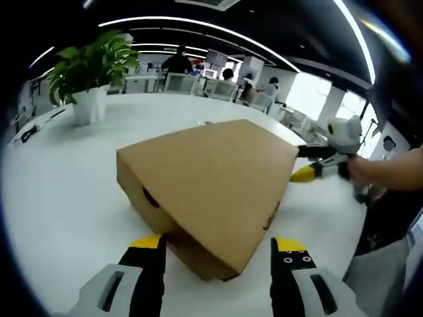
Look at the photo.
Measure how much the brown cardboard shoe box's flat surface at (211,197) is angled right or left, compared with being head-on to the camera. 18° right
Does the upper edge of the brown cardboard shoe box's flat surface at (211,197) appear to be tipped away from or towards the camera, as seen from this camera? away from the camera
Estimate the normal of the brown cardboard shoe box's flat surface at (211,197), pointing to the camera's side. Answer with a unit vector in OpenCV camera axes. [0.25, -0.78, -0.58]
